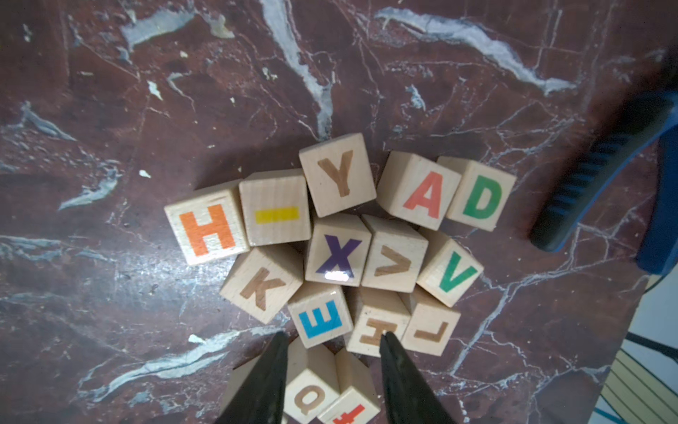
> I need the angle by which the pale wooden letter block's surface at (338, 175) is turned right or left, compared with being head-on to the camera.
8 degrees right
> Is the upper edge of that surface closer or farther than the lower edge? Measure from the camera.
closer
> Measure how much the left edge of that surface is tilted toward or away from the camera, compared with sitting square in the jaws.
7 degrees toward
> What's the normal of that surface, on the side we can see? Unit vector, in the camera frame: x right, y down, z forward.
x=0.14, y=0.28, z=-0.95
